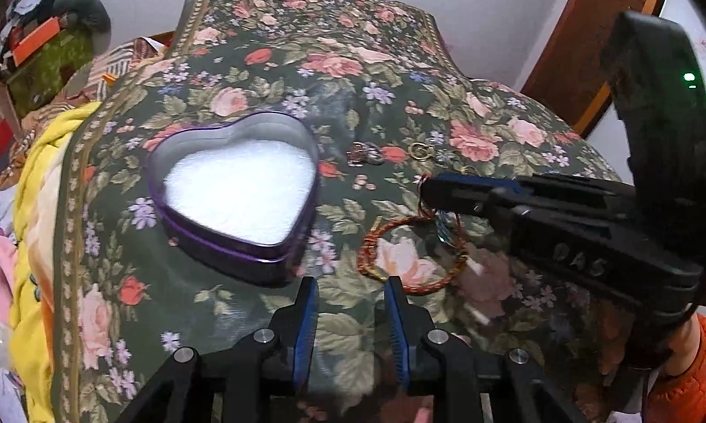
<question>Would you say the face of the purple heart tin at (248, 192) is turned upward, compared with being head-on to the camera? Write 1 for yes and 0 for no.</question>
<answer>1</answer>
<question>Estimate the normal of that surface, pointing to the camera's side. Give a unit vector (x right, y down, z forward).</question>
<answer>[0.15, -0.65, -0.74]</answer>
